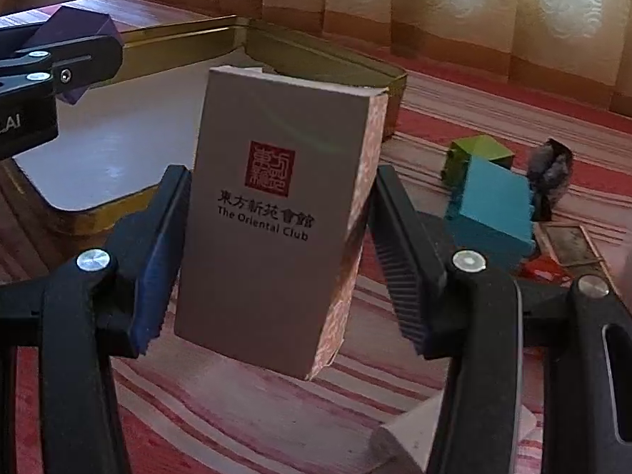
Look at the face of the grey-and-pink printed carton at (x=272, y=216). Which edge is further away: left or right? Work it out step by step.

Normal (right, down, forward): x=-0.24, y=0.27, z=-0.93
Result: the left edge

